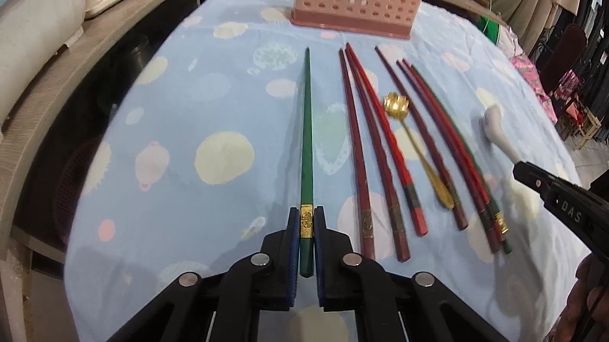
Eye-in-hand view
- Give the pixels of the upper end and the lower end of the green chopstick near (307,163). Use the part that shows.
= (307,48) and (307,277)
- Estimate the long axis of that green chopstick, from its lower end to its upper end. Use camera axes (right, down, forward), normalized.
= (0.01, -0.78, 0.62)
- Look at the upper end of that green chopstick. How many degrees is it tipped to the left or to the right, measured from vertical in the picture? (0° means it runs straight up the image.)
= 0 degrees.
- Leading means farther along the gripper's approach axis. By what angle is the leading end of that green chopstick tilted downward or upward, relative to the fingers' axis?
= Up by 32 degrees.
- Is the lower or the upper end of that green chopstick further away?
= Upper.
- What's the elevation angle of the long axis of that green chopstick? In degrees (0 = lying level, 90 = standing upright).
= 9 degrees.
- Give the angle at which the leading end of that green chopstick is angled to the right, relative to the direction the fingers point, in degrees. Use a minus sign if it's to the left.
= 1
